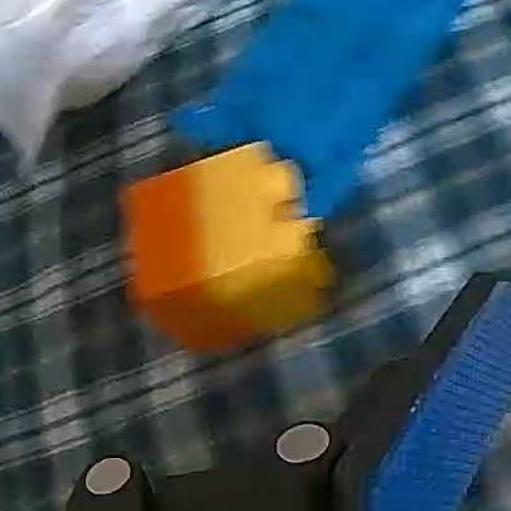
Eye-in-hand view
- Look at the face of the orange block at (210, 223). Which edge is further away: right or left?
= Left
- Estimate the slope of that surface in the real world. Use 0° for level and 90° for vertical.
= 2 deg
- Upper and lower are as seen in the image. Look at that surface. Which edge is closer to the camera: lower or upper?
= Lower
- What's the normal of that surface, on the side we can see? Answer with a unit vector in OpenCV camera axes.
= [-0.36, -0.46, -0.81]
